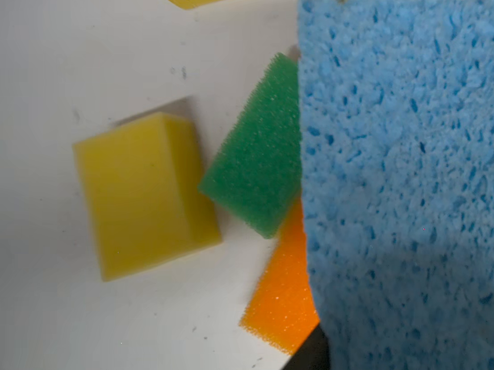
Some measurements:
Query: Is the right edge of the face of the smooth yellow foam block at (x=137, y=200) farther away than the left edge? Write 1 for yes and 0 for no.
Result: 0
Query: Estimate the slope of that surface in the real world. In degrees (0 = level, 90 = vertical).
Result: 1°
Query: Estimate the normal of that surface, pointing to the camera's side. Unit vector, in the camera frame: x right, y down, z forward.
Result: (-0.54, -0.02, -0.84)
